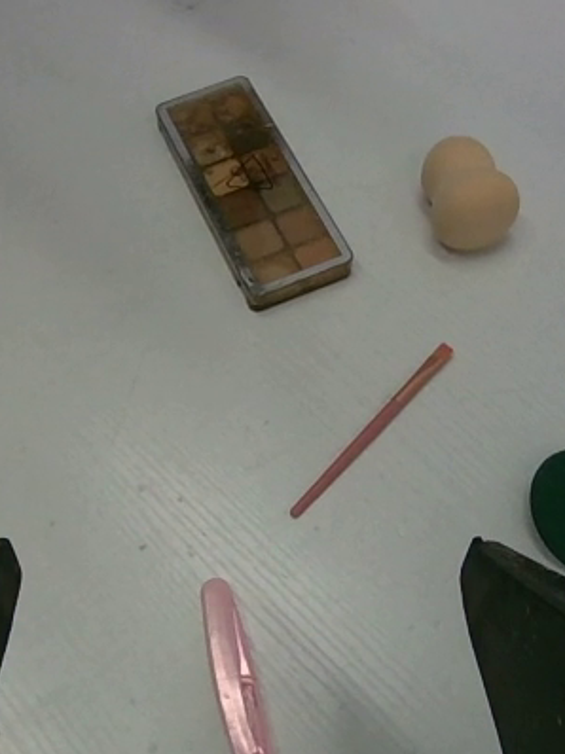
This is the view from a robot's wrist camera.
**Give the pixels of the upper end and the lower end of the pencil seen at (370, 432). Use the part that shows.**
(450, 345) and (293, 516)

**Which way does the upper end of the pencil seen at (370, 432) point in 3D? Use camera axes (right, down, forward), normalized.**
[0.66, -0.67, 0.33]

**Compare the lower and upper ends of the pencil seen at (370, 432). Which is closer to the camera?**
Lower.

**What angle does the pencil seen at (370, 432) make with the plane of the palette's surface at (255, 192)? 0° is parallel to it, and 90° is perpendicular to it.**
0°.

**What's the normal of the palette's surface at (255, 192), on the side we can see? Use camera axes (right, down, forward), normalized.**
[0.00, -0.44, -0.90]

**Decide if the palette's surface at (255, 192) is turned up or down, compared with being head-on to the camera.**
Up.

